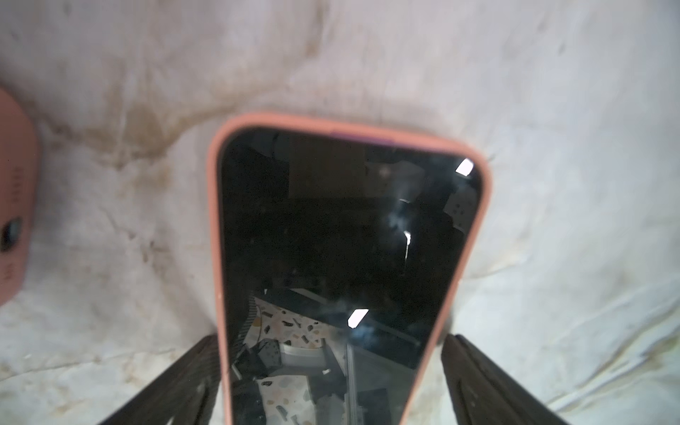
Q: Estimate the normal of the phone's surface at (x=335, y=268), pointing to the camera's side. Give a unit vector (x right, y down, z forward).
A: [0.05, 0.36, -0.93]
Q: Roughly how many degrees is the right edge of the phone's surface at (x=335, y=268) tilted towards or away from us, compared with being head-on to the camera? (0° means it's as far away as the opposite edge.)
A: 2 deg away from us
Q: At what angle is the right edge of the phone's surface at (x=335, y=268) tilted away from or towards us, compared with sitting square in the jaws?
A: 2 deg away from us
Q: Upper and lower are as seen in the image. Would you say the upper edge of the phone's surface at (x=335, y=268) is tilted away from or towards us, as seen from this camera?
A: towards us
